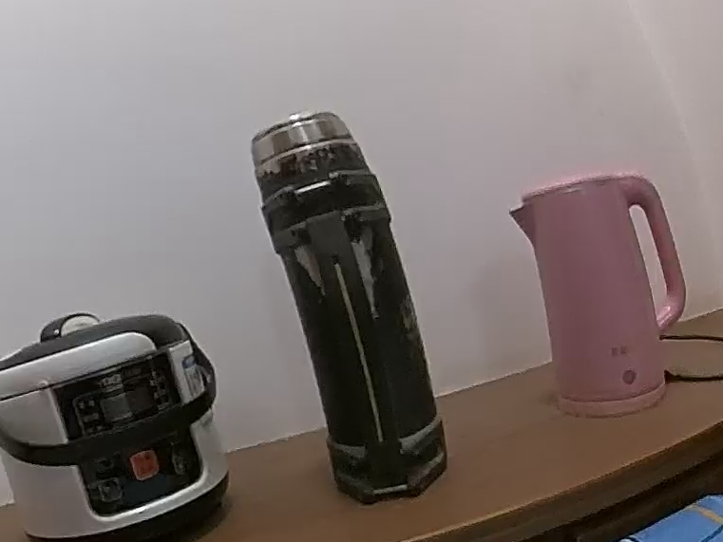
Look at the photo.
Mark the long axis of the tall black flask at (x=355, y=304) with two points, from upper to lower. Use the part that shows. (x=294, y=114) and (x=392, y=500)
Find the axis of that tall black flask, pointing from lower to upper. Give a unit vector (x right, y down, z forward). (-0.25, -0.97, 0.03)
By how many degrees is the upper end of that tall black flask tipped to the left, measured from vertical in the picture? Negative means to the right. 14
